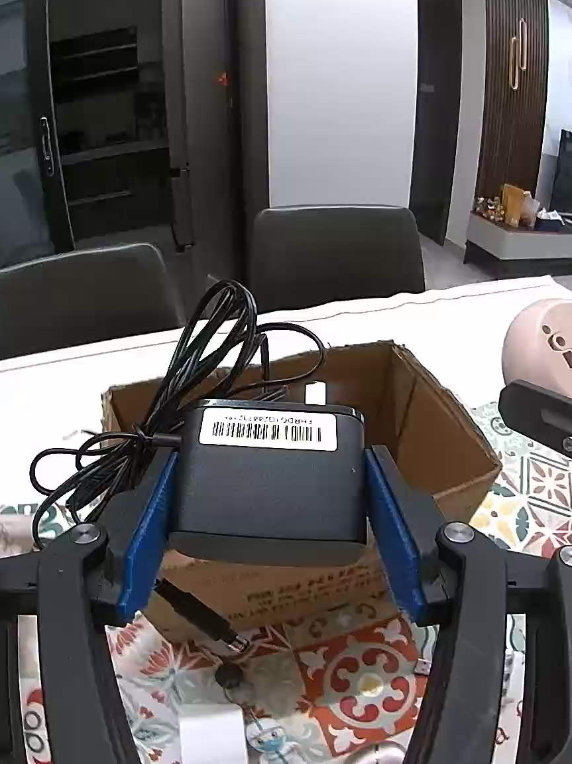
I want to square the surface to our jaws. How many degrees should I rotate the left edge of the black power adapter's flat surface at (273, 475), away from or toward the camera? Turn it away from the camera by 2°
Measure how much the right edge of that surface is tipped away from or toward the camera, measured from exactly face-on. Away from the camera by 3°
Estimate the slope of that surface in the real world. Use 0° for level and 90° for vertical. 23°
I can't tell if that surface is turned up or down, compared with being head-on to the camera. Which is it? Up
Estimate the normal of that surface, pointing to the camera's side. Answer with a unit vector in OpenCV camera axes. [0.08, -0.47, -0.88]
